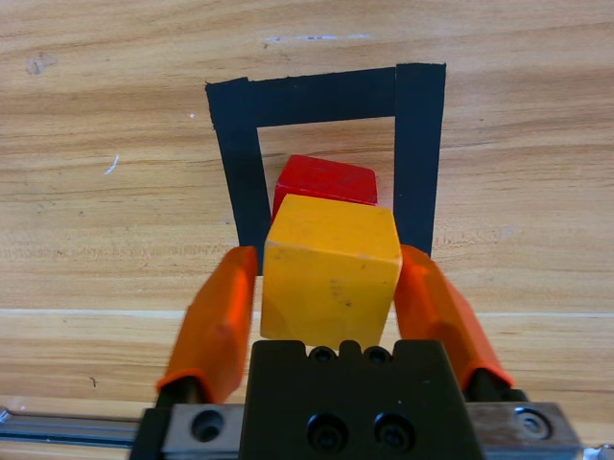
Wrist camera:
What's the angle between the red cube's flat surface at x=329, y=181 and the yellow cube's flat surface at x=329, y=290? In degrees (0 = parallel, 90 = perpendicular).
89 deg
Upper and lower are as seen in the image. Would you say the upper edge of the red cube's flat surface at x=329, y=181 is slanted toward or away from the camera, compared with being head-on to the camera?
away
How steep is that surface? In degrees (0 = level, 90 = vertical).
88 deg
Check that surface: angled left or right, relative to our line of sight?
right
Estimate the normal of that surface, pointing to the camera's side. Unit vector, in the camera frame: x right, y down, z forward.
(0.15, -0.87, -0.46)
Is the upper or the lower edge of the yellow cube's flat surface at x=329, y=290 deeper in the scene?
lower
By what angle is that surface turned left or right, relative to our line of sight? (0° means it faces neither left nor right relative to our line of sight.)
2 deg left
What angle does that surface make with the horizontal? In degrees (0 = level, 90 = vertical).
4 deg
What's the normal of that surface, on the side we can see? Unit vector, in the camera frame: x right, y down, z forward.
(-0.07, 0.44, -0.90)
